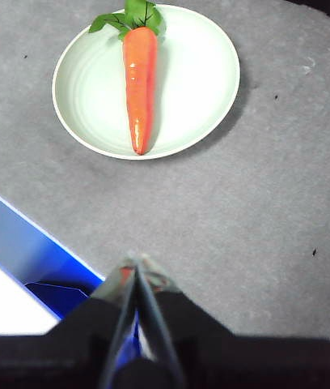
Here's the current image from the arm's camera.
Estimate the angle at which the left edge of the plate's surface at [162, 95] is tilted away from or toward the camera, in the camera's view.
away by 7°
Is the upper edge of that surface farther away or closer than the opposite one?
farther away
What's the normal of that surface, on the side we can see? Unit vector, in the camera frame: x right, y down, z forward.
[-0.09, -0.37, -0.92]
